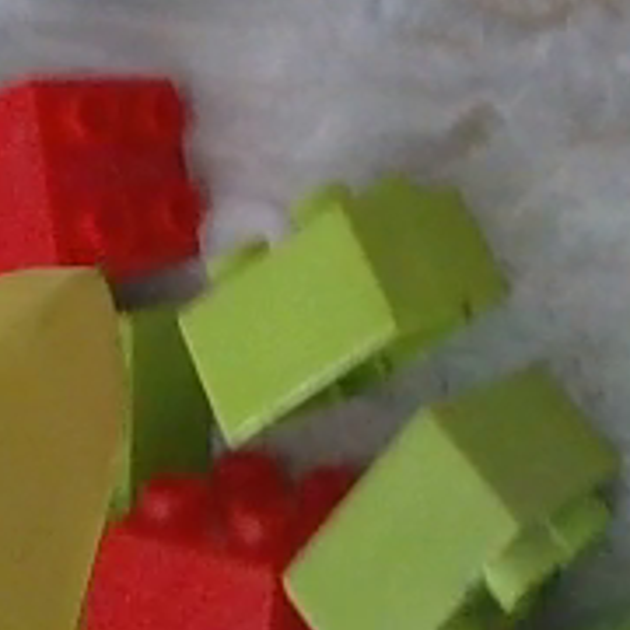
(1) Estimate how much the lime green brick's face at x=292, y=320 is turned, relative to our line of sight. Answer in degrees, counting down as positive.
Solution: 8
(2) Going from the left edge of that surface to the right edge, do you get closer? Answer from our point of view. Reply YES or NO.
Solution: YES
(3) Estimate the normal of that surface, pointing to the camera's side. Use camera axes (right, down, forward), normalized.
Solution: [-0.58, 0.12, -0.80]
